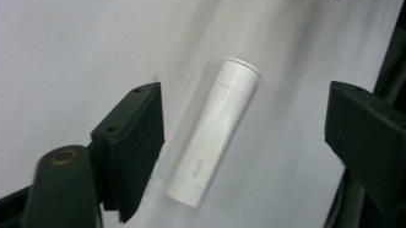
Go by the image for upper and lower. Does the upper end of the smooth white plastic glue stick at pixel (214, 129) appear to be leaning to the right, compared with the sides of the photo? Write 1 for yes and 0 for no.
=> 1
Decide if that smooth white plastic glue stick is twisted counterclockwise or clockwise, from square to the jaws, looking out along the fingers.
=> Clockwise
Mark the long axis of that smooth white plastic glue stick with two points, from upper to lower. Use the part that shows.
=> (244, 62) and (180, 201)
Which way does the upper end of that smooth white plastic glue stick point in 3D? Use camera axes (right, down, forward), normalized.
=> [0.43, -0.90, 0.01]
